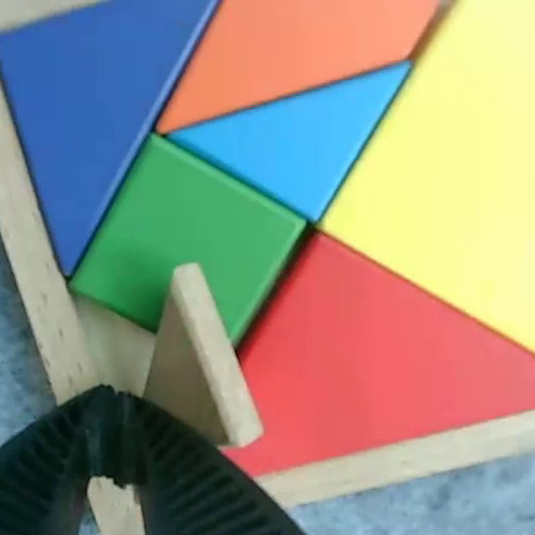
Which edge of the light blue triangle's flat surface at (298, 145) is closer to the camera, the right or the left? The left edge
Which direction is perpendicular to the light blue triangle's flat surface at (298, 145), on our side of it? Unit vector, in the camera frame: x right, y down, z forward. [0.18, 0.12, -0.98]
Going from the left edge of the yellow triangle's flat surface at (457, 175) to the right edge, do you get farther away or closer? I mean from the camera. Farther away
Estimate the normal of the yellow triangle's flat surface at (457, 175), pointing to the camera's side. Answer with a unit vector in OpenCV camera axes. [0.20, 0.15, -0.97]
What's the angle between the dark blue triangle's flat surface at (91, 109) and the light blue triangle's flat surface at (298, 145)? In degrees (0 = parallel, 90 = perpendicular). 1 degree
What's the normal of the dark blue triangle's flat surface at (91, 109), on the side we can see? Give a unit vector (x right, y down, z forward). [0.17, 0.14, -0.97]
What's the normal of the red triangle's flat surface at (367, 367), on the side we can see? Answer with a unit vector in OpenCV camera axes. [0.19, 0.17, -0.97]
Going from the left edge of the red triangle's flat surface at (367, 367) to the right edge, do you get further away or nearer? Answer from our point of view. Further away
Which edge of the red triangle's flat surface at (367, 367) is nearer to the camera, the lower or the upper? The upper edge
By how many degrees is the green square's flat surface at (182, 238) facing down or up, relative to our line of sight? 5 degrees down
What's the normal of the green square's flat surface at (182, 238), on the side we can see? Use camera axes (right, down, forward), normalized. [0.16, 0.14, -0.98]
